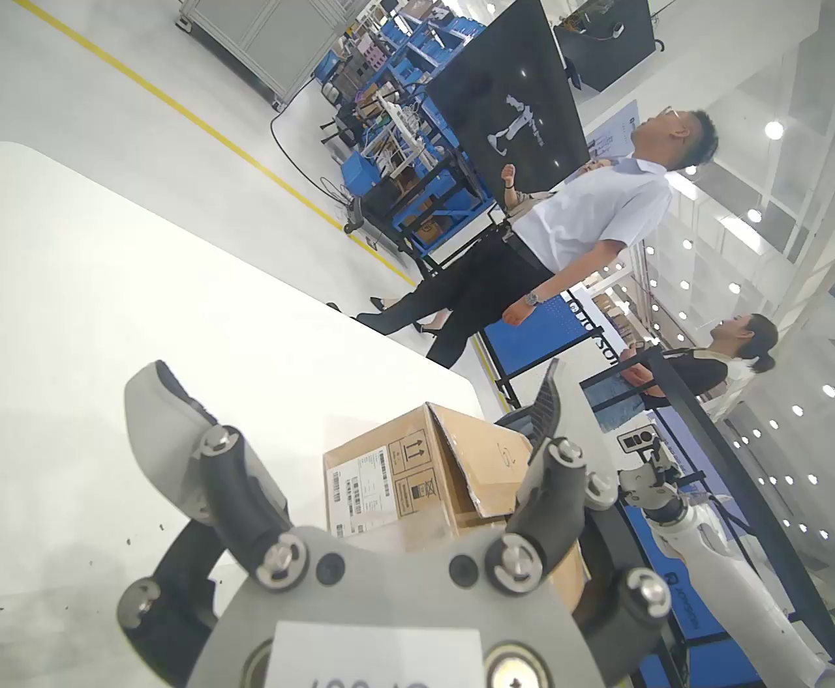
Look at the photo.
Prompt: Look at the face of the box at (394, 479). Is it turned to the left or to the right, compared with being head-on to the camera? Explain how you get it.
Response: Normal (right, down, forward): [-0.56, -0.40, -0.72]
Result: Left

